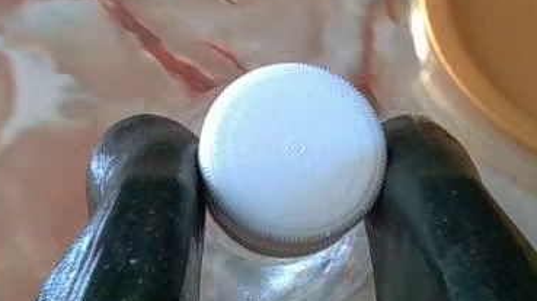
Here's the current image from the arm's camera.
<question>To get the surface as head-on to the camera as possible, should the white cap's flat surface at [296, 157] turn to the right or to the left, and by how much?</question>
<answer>turn it left by 4 degrees</answer>
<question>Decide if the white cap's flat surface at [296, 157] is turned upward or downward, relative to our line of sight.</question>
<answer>up</answer>
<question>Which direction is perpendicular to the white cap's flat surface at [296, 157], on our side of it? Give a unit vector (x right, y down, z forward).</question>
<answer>x=0.02, y=-0.33, z=-0.94</answer>
